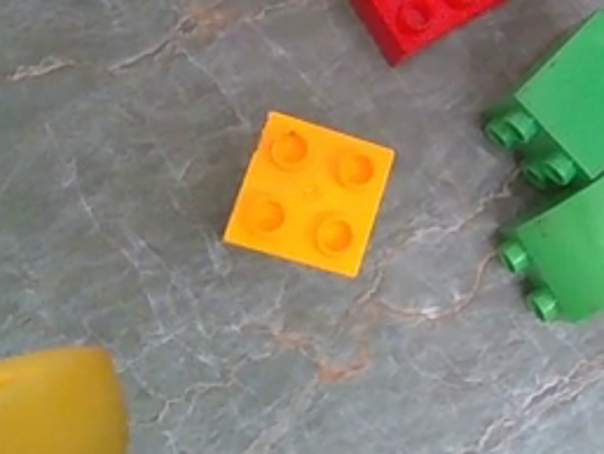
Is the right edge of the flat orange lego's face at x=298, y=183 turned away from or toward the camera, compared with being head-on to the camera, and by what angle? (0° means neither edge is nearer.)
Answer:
4° away from the camera
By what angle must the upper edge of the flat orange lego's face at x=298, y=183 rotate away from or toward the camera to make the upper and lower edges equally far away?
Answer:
turn it 3° toward the camera
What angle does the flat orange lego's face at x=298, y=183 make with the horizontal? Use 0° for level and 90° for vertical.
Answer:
1°
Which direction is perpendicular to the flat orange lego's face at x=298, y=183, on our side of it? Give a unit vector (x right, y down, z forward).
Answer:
(0.08, -0.01, -1.00)
